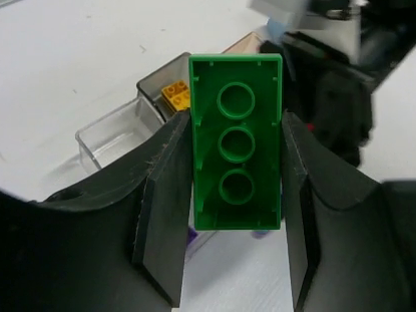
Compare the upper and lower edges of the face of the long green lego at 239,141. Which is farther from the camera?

the lower edge

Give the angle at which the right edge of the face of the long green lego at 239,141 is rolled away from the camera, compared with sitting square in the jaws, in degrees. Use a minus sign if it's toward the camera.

1

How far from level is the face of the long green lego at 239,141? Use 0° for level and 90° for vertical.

47 deg

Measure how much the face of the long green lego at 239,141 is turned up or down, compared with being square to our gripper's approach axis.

up by 41 deg

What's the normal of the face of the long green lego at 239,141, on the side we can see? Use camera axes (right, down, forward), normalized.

[-0.08, 0.36, -0.93]

